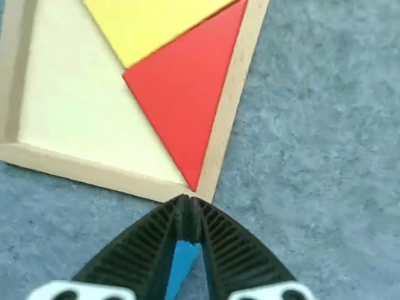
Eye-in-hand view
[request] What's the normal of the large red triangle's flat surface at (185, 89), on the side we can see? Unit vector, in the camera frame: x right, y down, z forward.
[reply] (-0.08, 0.17, -0.98)
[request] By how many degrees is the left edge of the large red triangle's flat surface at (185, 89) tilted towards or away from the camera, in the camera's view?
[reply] away by 7 degrees
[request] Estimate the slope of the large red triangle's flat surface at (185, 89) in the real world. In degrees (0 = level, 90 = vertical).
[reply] 1 degree
